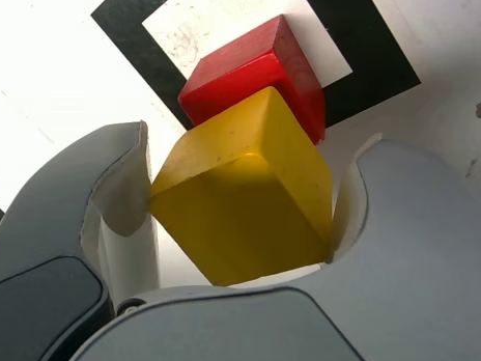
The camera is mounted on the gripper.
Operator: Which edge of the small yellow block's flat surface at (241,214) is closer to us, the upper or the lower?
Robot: the upper edge
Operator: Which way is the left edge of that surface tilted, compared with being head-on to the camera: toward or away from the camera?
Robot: away from the camera
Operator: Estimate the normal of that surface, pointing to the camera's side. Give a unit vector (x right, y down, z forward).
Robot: (-0.12, 0.50, -0.86)
